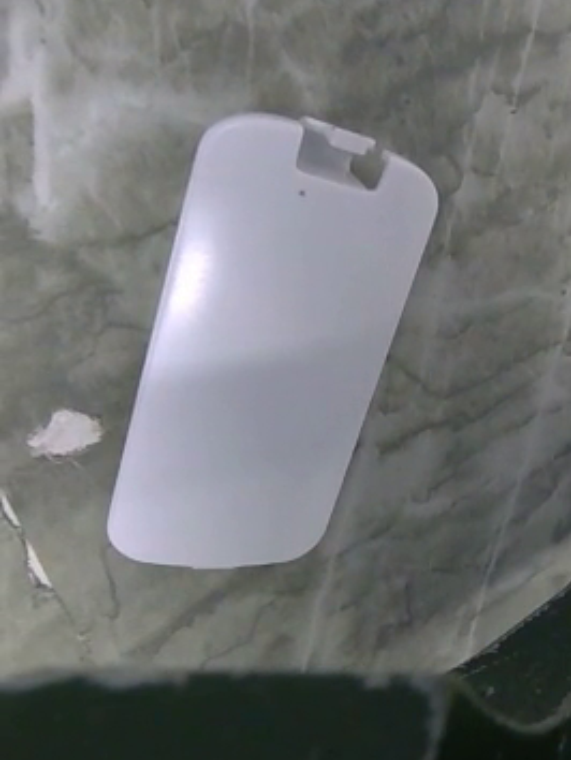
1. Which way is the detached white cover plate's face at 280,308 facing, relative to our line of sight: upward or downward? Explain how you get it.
Normal (right, down, forward): [0.17, 0.56, -0.81]
Result: down
